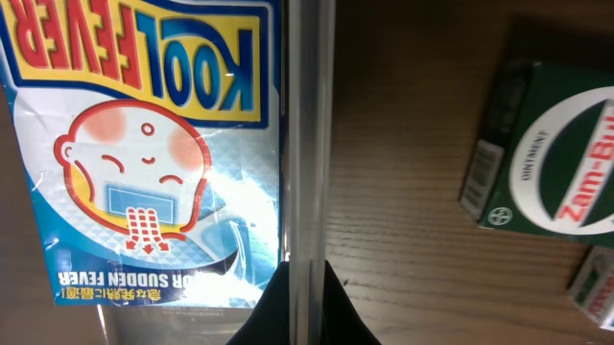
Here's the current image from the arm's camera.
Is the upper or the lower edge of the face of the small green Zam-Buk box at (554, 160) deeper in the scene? the lower edge
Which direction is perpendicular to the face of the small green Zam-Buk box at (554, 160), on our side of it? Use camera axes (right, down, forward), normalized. x=-0.12, y=0.29, z=-0.95
